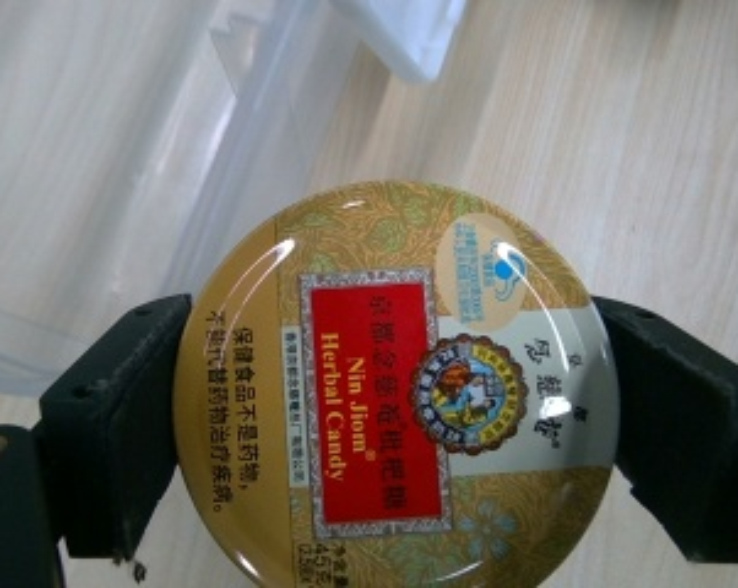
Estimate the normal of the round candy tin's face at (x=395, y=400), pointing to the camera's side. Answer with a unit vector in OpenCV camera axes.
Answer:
(0.04, -0.09, -0.99)
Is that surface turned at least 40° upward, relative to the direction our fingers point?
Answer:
No
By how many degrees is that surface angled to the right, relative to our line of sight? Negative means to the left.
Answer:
5
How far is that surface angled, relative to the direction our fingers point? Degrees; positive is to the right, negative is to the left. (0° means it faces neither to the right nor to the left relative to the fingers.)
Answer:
-1
